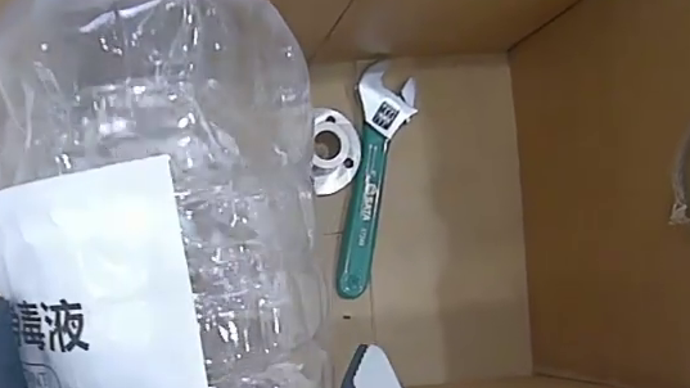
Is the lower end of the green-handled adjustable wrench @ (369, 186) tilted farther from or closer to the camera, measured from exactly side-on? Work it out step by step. Ends: lower (345, 297); upper (395, 63)
Axis, upper to lower (right, down, forward): x=-0.18, y=0.96, z=-0.22
Result: Closer to the camera.
